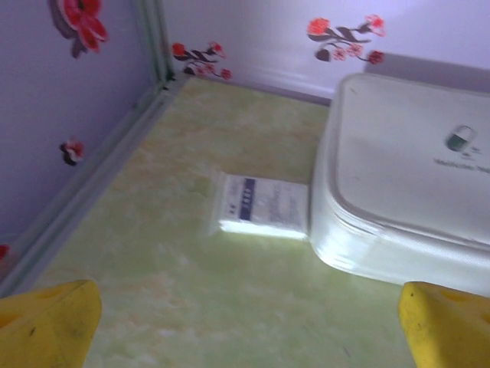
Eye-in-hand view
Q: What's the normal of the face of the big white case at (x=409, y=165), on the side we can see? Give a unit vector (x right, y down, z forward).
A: x=0.00, y=-0.58, z=-0.81
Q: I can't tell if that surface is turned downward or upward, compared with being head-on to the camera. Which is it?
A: up
